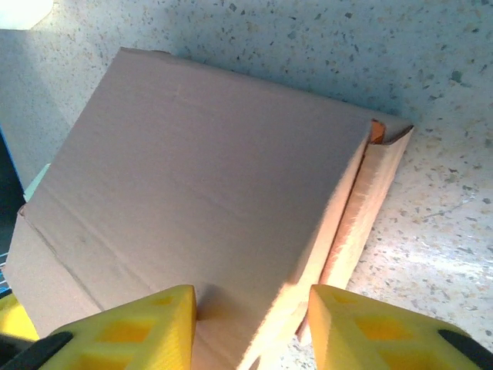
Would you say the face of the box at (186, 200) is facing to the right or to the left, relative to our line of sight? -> to the left
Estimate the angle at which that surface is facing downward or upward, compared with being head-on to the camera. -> upward by 17 deg
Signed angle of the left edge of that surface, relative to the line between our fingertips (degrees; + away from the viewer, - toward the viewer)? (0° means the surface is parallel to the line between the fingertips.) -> 26
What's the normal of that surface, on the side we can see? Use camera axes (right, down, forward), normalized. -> (-0.45, -0.27, -0.85)
